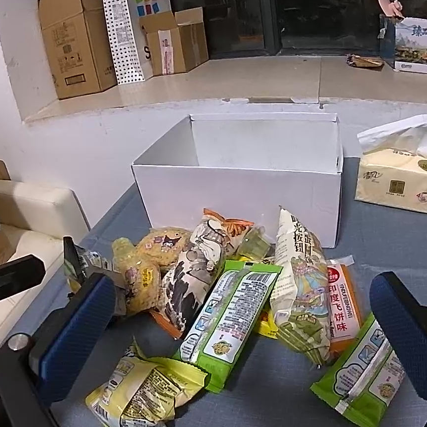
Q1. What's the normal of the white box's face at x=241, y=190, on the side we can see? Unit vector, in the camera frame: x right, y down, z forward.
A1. [-0.33, 0.62, -0.72]

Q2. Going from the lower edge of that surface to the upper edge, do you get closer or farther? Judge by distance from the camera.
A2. Closer.

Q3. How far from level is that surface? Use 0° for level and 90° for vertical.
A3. 90°.

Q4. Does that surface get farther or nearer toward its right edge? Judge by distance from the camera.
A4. Nearer.

